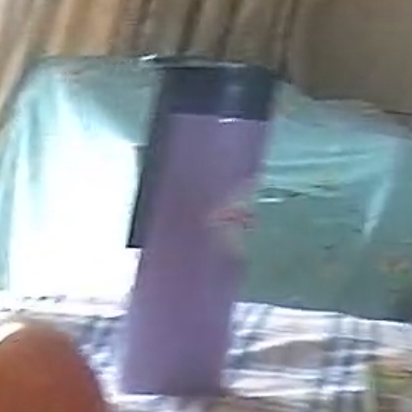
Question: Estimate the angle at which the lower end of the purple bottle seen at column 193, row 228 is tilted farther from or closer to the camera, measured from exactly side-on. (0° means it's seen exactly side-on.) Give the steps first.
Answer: Ends: lower column 176, row 397; upper column 216, row 62
Axis, upper to lower (right, down, forward): (-0.09, 0.99, 0.09)
Result: 7 degrees farther

